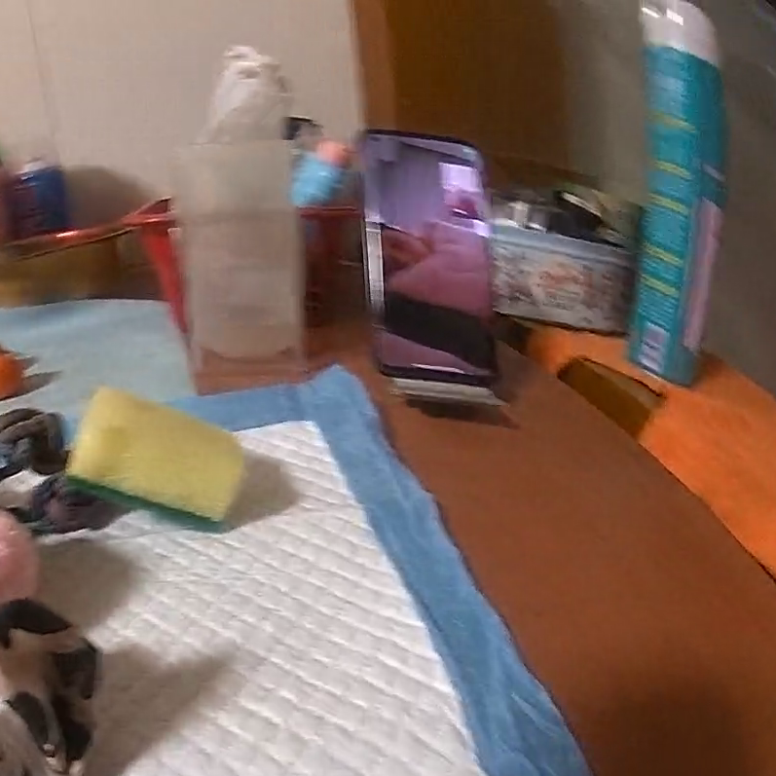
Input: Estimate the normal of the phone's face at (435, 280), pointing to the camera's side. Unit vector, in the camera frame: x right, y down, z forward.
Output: x=0.12, y=-0.09, z=-0.99
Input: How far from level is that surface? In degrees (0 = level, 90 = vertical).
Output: 62°
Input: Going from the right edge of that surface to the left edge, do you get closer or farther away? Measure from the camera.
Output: closer
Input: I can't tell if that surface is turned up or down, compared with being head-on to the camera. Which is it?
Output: up
